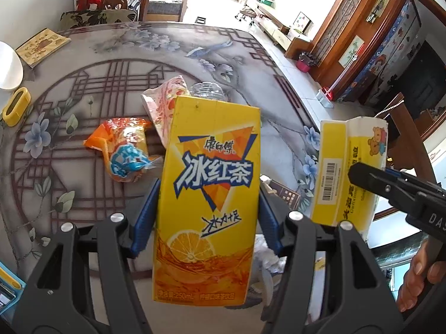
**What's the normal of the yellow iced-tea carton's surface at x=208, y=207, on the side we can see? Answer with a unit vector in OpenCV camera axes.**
x=0.21, y=-0.14, z=-0.97

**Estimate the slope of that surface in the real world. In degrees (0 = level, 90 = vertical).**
17 degrees.

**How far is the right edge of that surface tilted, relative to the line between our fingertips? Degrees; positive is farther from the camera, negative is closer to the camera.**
6

